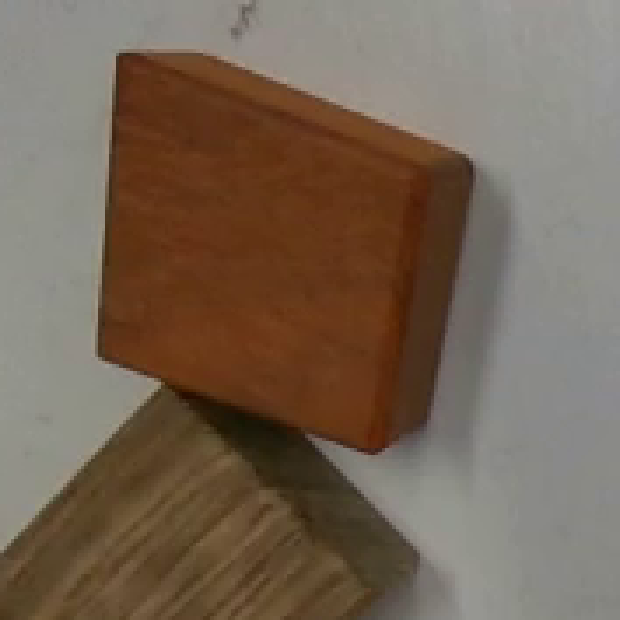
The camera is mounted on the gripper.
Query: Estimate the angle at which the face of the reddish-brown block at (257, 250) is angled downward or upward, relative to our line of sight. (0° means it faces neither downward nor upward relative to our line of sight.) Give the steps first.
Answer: Normal (right, down, forward): (-0.39, 0.17, -0.90)
Result: Downward by 9 degrees.
